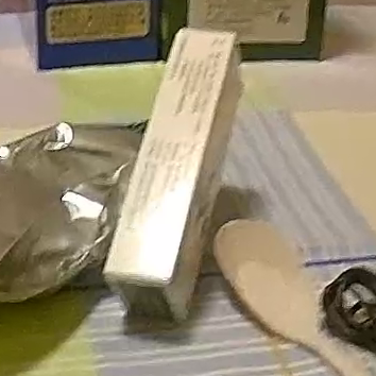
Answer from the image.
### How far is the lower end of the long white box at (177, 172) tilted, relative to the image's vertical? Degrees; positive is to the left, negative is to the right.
15

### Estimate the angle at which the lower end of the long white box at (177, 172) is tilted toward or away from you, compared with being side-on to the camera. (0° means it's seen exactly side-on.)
Toward me by 31°.

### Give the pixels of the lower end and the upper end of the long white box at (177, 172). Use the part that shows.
(138, 318) and (217, 28)

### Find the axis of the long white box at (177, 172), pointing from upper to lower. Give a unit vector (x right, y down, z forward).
[-0.22, 0.85, -0.48]

